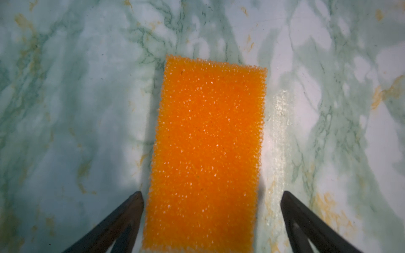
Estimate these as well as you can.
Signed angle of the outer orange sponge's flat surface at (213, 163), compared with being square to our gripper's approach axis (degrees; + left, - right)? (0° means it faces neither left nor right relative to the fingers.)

-4

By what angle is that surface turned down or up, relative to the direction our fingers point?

30° up

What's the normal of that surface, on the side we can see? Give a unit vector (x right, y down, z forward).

[0.01, -0.01, -1.00]

